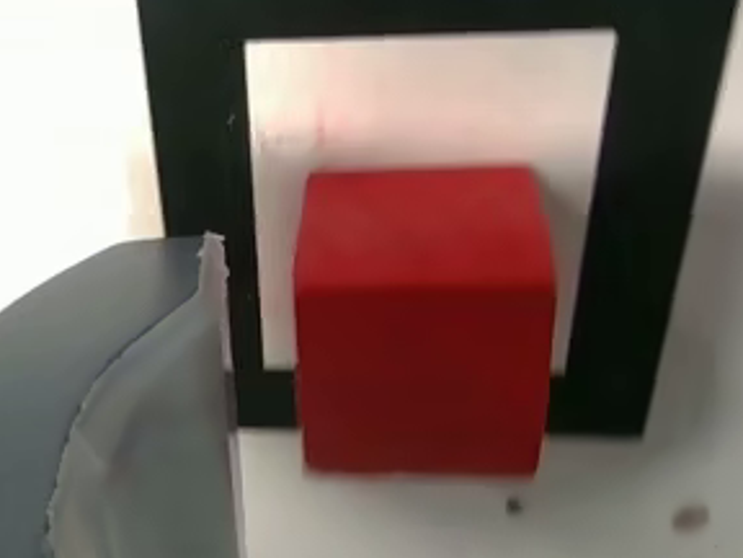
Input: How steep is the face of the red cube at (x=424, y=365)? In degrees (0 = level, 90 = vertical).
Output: 3 deg
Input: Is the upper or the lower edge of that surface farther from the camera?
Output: lower
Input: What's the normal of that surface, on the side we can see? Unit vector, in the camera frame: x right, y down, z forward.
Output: x=-0.03, y=0.50, z=-0.87
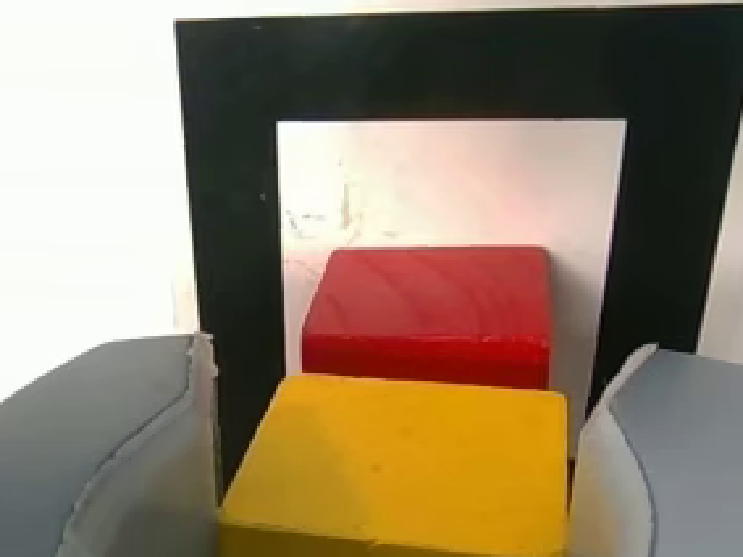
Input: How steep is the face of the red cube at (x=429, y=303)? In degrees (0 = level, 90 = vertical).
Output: 90 deg
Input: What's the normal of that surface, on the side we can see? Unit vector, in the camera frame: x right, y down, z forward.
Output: x=-0.02, y=-0.92, z=-0.38
